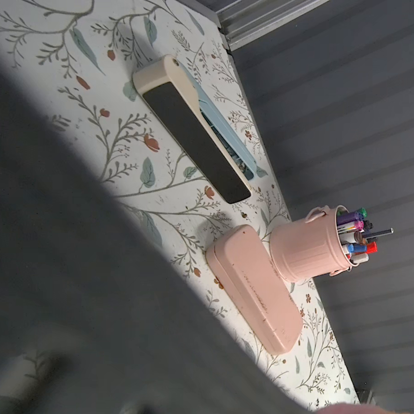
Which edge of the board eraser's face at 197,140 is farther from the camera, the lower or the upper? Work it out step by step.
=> Normal (right, down, forward): [-0.30, 0.57, -0.77]
Result: lower
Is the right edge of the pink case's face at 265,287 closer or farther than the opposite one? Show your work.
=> Normal (right, down, forward): [0.66, -0.29, -0.69]
Result: farther
